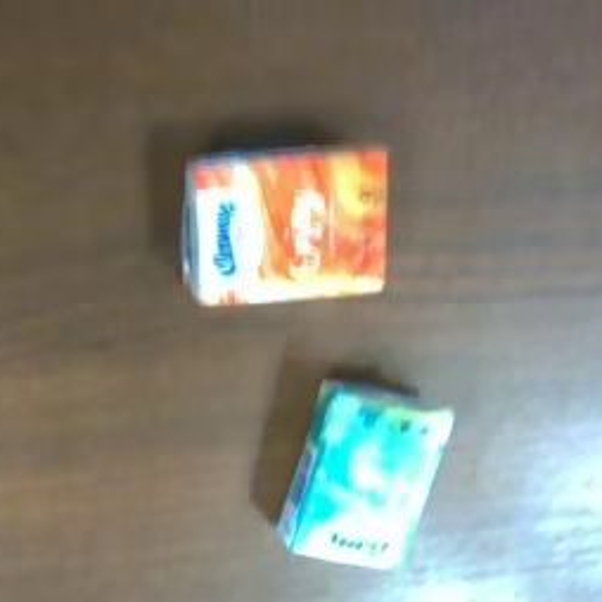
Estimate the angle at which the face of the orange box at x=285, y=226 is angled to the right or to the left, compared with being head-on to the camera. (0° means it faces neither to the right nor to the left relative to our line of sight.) right by 15°
